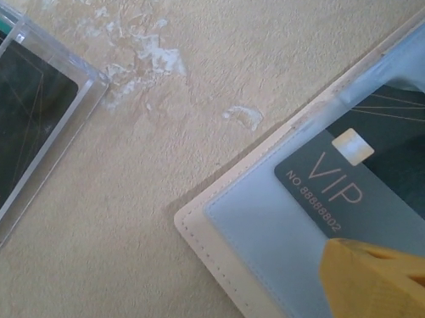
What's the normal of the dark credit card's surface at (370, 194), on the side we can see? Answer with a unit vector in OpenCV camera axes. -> [-0.23, 0.08, -0.97]
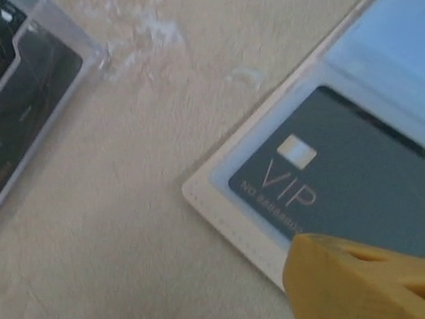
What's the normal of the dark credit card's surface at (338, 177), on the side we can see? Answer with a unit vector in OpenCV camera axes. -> [-0.11, -0.22, -0.97]
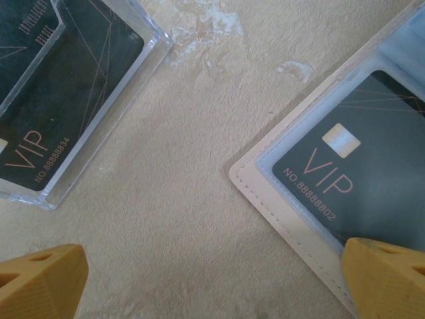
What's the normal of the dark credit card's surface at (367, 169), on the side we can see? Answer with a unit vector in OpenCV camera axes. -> [-0.26, -0.16, -0.95]
